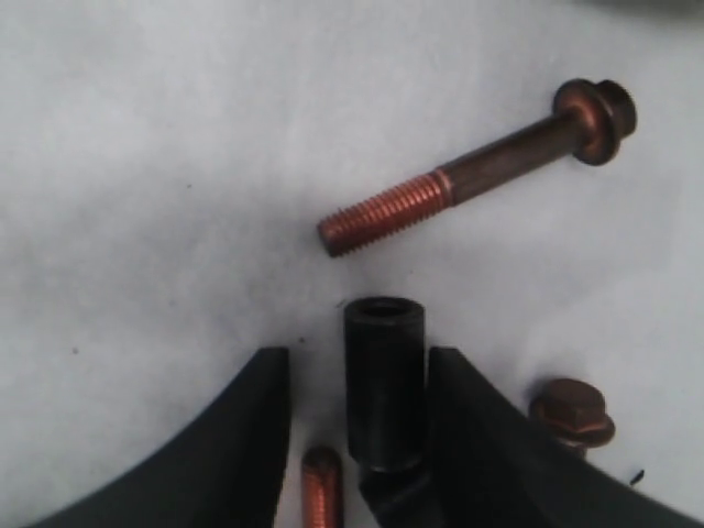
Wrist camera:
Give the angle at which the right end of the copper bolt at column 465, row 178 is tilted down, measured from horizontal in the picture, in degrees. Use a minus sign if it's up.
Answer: -24
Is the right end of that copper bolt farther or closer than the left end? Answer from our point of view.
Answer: farther
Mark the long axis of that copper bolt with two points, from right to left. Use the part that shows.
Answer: column 633, row 101 and column 322, row 243
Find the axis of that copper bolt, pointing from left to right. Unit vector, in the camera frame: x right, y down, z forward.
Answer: [0.90, -0.42, 0.14]
